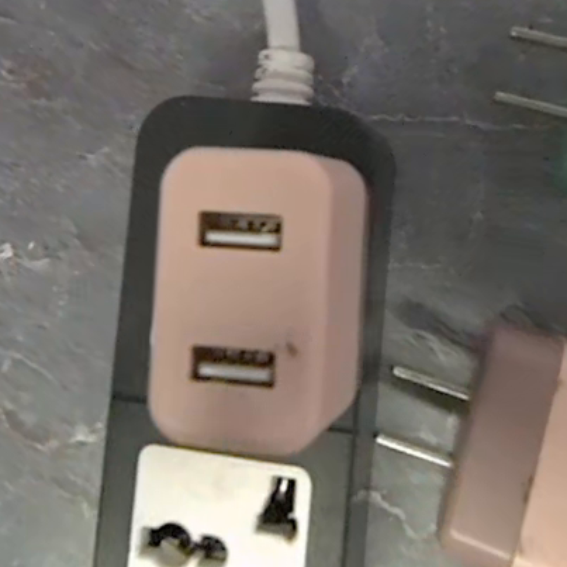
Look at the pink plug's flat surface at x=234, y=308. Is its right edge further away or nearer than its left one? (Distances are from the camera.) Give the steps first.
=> Normal (right, down, forward): [-0.21, 0.05, -0.98]
Result: Nearer
